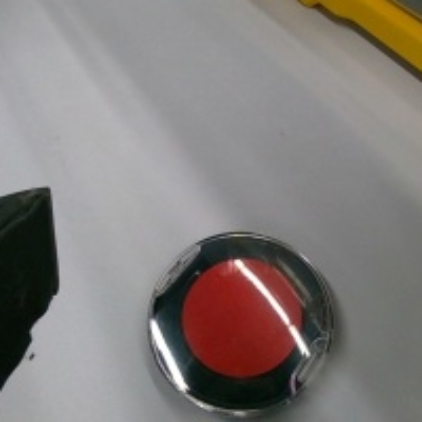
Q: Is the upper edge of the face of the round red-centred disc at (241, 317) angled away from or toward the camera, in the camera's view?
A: away
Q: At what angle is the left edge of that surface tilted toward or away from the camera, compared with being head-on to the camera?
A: away by 2°
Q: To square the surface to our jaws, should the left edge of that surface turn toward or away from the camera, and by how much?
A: turn it toward the camera by 3°
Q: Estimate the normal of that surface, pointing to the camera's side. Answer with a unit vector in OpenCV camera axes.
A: x=-0.09, y=-0.47, z=-0.88
